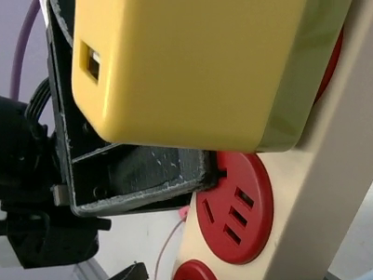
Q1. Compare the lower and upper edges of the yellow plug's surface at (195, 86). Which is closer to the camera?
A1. upper

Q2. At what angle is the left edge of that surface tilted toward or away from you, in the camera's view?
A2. toward by 28°

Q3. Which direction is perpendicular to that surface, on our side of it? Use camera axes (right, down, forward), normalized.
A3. [0.43, 0.39, -0.82]

